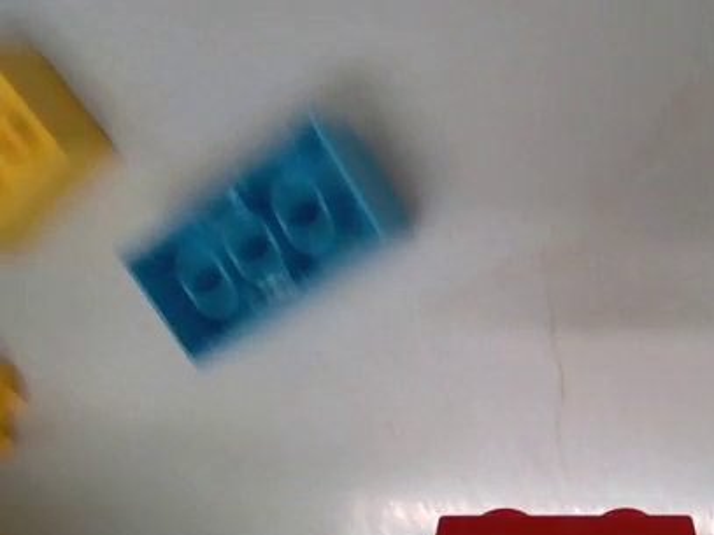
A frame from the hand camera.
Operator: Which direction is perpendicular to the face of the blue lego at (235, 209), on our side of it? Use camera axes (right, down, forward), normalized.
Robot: [-0.38, 0.14, -0.92]
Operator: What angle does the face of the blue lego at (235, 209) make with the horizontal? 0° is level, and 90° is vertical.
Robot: 3°
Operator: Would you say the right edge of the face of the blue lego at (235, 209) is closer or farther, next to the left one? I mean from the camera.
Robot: Closer
